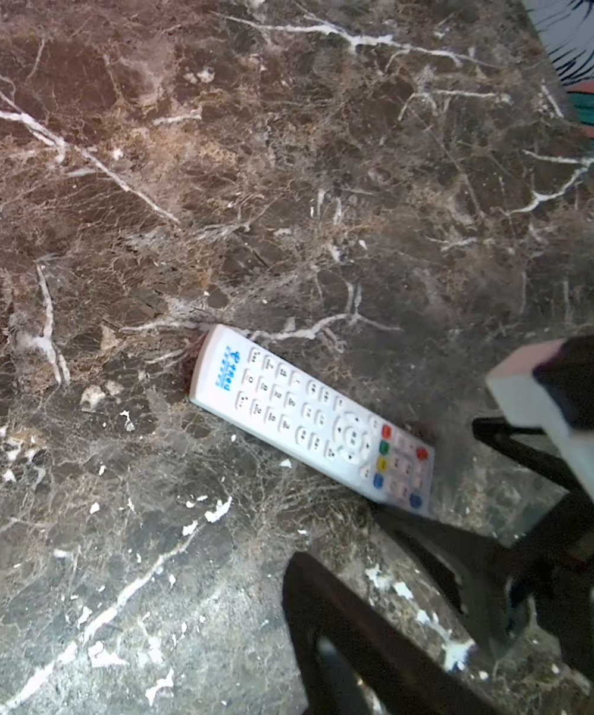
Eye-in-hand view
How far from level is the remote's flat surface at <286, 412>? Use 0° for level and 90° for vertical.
4 deg.
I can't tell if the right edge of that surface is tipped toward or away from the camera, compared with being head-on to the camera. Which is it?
Away.
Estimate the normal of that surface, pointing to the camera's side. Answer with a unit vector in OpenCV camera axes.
(0.71, -0.17, -0.68)
